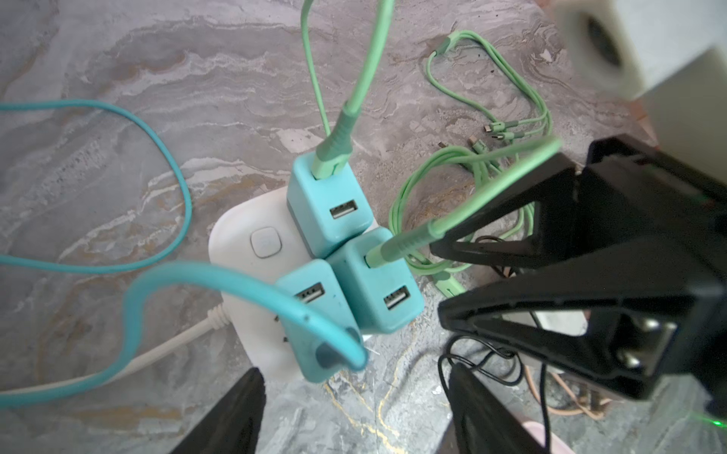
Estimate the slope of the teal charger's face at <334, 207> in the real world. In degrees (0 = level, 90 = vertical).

4°

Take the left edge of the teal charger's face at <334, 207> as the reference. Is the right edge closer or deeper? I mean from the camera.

deeper

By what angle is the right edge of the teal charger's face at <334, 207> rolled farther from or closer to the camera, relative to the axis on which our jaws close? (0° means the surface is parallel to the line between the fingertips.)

17° farther

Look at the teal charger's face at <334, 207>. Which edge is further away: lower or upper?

upper

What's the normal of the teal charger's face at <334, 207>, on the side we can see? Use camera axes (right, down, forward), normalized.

x=0.33, y=-0.22, z=-0.92

